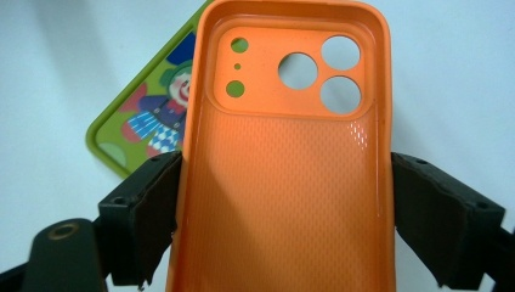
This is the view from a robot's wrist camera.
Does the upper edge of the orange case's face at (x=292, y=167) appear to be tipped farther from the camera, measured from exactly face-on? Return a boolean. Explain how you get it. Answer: Normal (right, down, forward): x=-0.02, y=-0.22, z=-0.98
Result: true
